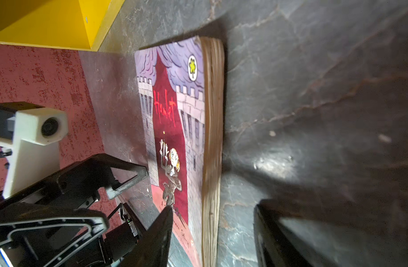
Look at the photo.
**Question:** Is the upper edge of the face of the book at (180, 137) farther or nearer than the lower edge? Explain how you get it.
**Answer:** Normal (right, down, forward): [-0.80, 0.21, -0.56]
Result: Nearer.

